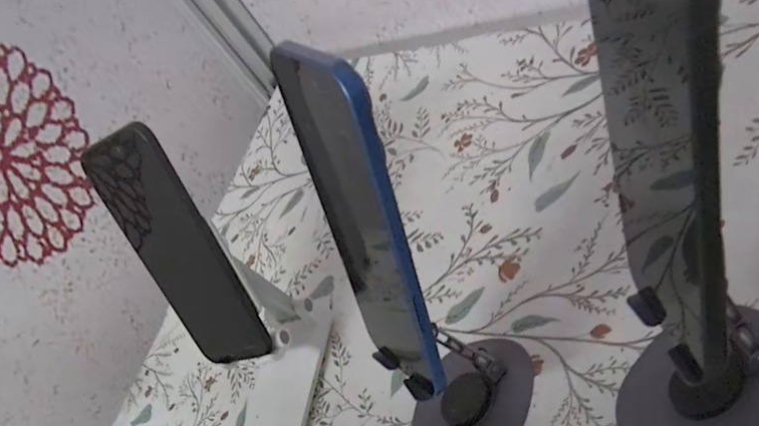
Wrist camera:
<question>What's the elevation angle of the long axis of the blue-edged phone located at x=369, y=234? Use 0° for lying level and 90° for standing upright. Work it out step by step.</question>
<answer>Ends: lower x=424, y=401; upper x=303, y=32
Axis, upper to lower (right, down, forward): x=0.32, y=0.86, z=0.41
Up: x=-0.59, y=-0.61, z=-0.54
Result: 67 degrees</answer>
